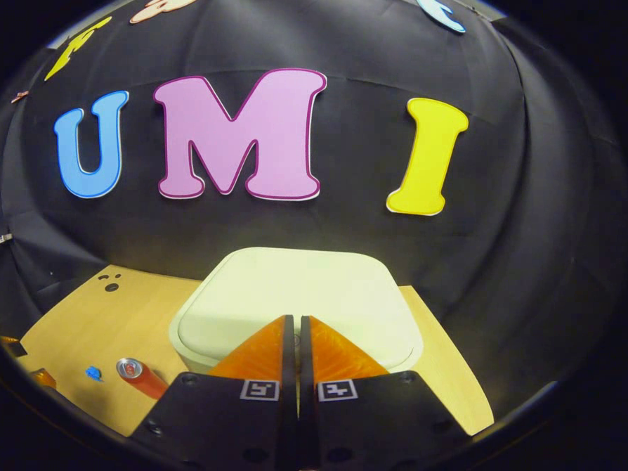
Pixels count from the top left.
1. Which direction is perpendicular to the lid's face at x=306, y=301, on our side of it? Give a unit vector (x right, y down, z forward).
[0.07, -0.92, -0.38]
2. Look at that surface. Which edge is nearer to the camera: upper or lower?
lower
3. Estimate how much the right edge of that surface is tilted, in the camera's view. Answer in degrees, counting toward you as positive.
-6
